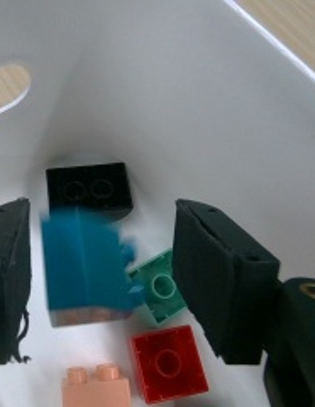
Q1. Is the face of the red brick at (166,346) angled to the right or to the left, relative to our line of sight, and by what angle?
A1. to the right by 10 degrees

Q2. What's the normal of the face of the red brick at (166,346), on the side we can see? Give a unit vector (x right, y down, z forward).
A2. [0.15, -0.31, -0.94]

